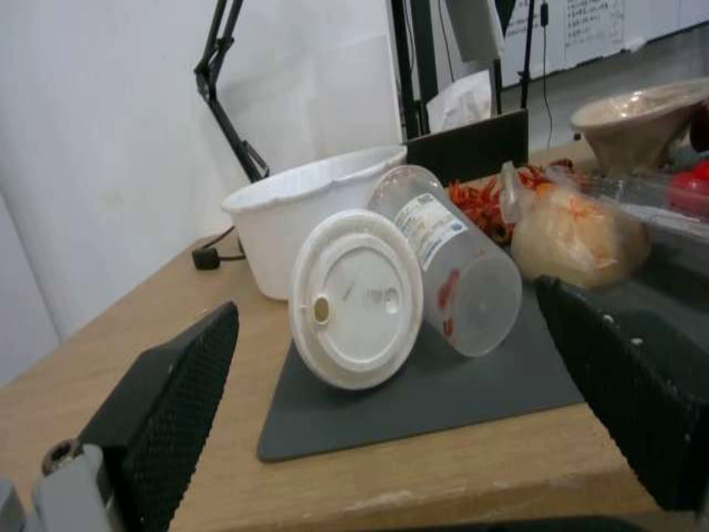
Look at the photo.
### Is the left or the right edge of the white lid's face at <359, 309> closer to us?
Left

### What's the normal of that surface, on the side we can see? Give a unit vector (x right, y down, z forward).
x=0.18, y=0.01, z=-0.98

